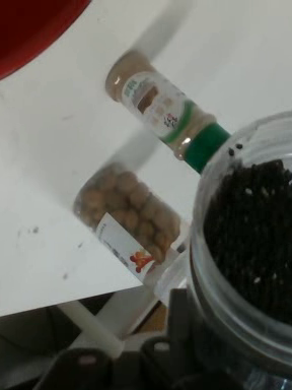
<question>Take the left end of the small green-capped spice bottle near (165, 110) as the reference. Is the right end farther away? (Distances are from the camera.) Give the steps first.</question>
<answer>Ends: right (215, 154); left (113, 64)
Axis, left to right (right, down, forward): (0.69, 0.65, -0.33)
Result: no</answer>
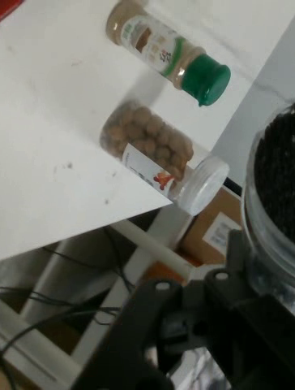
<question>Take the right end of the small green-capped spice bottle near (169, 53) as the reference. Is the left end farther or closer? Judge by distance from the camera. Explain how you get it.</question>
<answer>Ends: left (112, 10); right (222, 93)
Axis, right to left (right, down, forward): (-0.73, -0.61, 0.30)
Result: farther</answer>
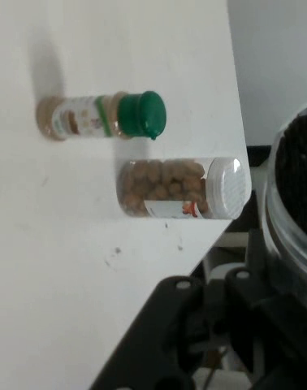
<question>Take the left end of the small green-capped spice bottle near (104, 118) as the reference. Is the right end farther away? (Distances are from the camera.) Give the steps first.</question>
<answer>Ends: right (166, 116); left (36, 119)
Axis, left to right (right, down, forward): (0.87, 0.02, -0.49)
Result: no</answer>
